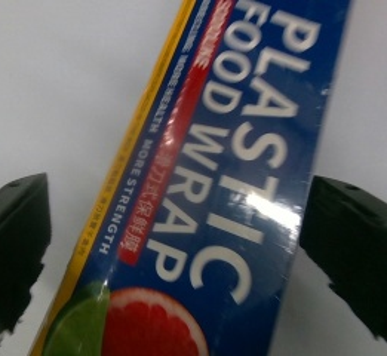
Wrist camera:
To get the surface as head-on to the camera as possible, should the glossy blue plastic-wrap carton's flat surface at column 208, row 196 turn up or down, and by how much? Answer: Turn it 14° down
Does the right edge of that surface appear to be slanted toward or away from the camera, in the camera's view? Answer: Away
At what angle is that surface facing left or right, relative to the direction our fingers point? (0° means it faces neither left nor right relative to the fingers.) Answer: 4° left
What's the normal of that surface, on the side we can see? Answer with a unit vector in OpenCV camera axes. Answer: x=0.10, y=-0.29, z=-0.95
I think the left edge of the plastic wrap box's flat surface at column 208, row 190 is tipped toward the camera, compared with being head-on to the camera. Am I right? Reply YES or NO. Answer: YES
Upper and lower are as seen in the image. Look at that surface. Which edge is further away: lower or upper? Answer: Upper
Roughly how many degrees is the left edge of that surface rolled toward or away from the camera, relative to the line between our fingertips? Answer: 3° away
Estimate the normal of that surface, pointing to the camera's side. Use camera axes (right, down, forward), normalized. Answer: x=0.10, y=-0.29, z=-0.95
